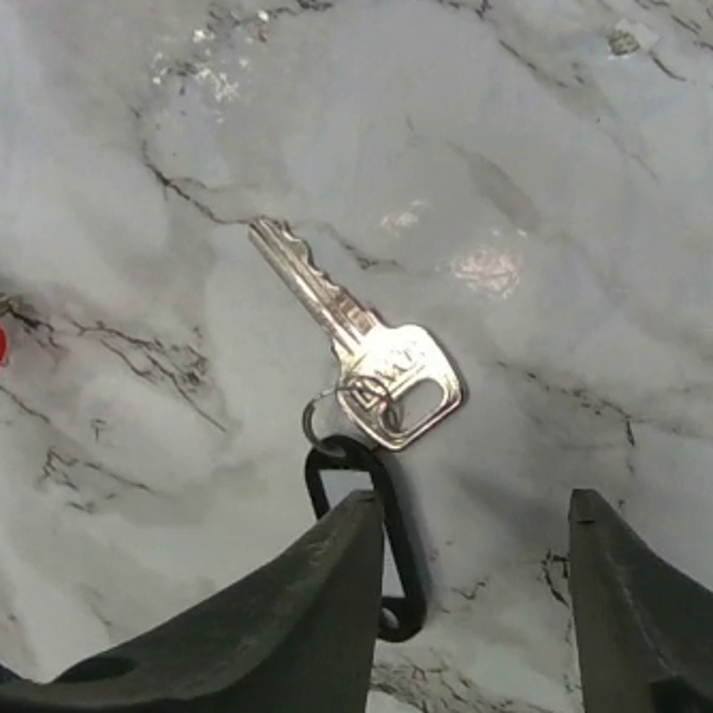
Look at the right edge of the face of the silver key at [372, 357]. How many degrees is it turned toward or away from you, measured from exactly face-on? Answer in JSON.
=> {"direction": "toward", "degrees": 23}
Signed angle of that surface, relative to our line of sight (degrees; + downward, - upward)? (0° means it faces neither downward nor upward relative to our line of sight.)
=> 18
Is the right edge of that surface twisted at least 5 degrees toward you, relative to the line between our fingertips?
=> Yep.
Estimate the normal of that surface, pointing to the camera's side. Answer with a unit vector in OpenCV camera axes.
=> (-0.39, 0.29, -0.87)
